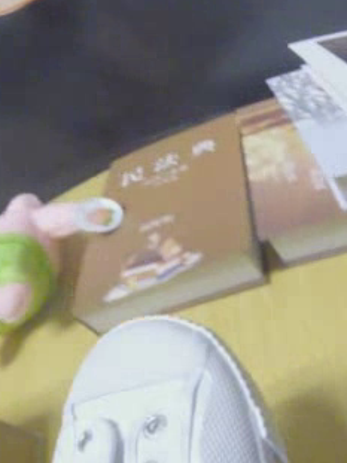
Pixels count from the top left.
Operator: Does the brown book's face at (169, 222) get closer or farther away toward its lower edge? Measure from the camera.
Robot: Closer.
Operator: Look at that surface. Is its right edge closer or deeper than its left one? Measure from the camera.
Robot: Closer.
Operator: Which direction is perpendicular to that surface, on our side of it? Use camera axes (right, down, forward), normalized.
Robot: (-0.52, -0.66, -0.54)
